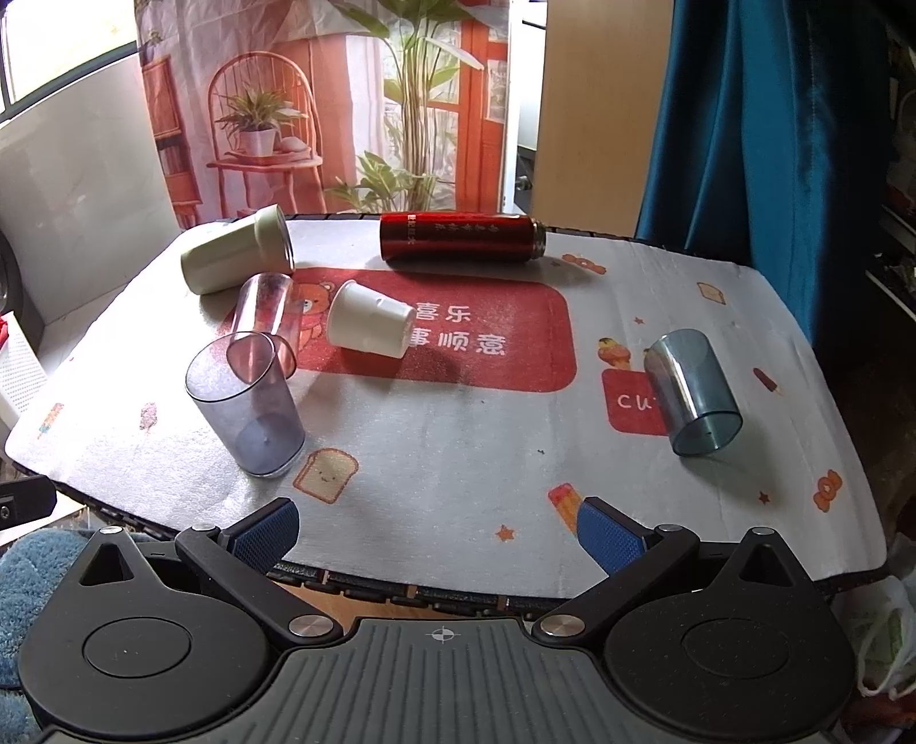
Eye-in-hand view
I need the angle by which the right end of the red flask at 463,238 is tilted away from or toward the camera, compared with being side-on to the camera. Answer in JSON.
{"direction": "away", "degrees": 3}
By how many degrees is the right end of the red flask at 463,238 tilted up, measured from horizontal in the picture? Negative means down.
0
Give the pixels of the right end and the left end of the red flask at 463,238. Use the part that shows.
546,239 and 379,240
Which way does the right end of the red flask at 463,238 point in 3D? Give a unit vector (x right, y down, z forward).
[1.00, -0.02, 0.04]
